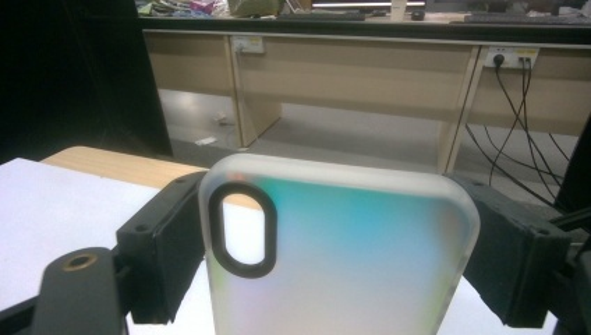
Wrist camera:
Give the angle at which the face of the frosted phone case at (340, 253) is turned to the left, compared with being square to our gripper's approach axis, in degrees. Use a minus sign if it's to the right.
6
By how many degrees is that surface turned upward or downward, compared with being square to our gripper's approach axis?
6° down.
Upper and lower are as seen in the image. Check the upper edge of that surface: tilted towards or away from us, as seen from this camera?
Towards.
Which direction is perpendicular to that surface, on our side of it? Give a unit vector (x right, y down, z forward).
(-0.11, 0.40, -0.91)
